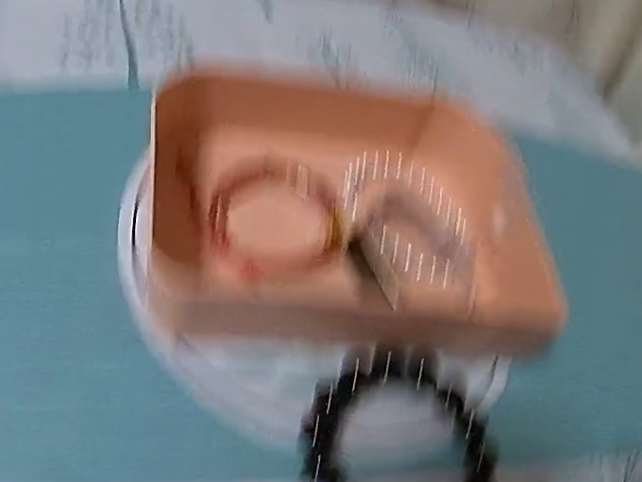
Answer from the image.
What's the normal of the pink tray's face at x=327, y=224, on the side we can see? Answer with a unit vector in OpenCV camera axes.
x=0.28, y=-0.60, z=-0.75
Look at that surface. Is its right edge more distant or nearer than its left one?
More distant
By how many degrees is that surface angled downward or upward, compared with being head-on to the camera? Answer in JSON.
{"direction": "up", "degrees": 40}
